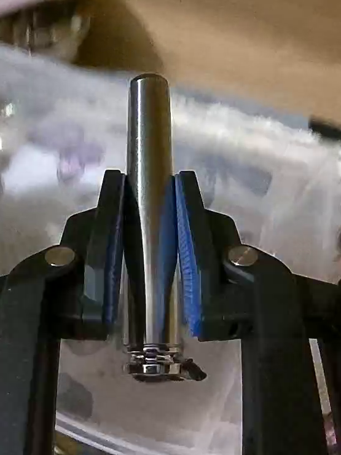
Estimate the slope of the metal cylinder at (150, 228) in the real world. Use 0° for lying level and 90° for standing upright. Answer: 9 deg.
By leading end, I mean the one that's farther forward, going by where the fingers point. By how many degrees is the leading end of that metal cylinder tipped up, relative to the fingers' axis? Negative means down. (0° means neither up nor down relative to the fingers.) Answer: 35
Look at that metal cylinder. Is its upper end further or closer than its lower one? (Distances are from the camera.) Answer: Further.
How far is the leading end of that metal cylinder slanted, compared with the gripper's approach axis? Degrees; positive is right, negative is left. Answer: 0
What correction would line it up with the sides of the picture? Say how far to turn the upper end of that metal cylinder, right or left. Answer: 0 deg.
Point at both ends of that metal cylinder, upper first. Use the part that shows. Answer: (149, 74) and (150, 380)
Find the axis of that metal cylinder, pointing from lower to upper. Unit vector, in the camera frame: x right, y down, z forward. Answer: (-0.03, -0.94, 0.33)
